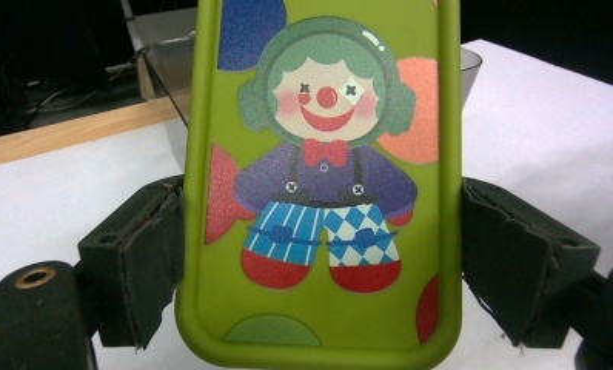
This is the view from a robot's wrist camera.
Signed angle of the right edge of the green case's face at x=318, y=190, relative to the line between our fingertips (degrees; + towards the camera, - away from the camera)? 1
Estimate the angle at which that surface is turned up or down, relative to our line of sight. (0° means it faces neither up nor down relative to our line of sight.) up by 4 degrees
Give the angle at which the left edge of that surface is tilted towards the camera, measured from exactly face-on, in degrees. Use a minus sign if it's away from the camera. 4
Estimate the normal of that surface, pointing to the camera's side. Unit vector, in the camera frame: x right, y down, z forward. (0.04, -0.08, -1.00)
